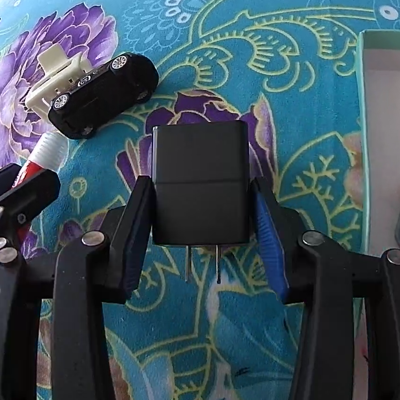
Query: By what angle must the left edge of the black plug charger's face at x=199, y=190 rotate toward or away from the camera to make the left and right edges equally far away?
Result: turn it toward the camera by 9 degrees
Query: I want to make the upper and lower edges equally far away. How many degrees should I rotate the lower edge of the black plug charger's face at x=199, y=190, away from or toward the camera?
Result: turn it away from the camera by 7 degrees
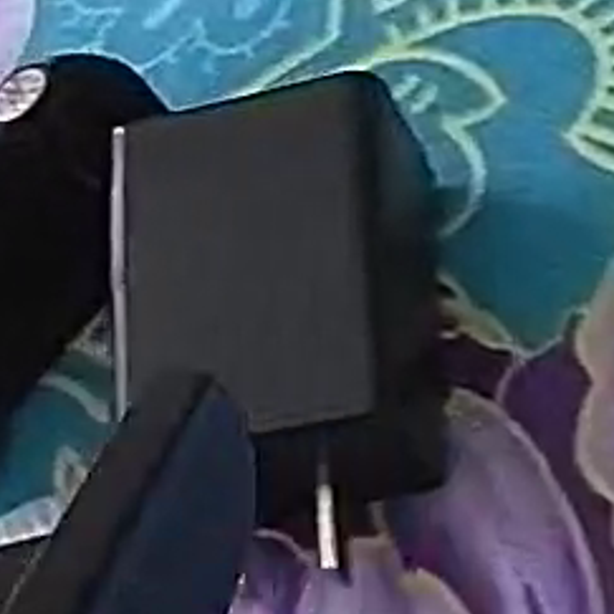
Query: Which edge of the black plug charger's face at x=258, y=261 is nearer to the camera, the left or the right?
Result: right
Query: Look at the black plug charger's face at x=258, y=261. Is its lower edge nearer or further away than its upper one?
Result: nearer
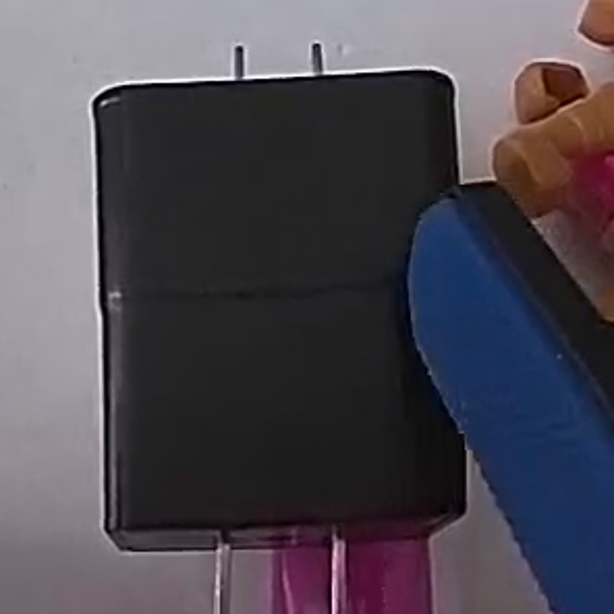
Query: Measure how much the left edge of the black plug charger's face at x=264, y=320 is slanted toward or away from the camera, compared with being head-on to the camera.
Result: toward by 5 degrees
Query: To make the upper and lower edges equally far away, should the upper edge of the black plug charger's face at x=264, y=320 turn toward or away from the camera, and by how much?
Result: turn it toward the camera by 8 degrees
